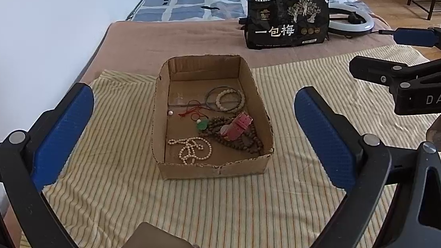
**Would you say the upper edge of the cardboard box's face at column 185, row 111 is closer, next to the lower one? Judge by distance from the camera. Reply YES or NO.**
NO

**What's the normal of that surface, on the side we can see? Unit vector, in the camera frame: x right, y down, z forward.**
x=0.00, y=-0.64, z=-0.77

